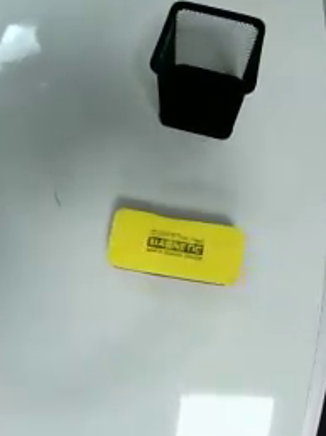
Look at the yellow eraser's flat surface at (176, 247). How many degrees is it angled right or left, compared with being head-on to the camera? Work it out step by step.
Normal (right, down, forward): (-0.03, -0.17, -0.98)
Result: 0°

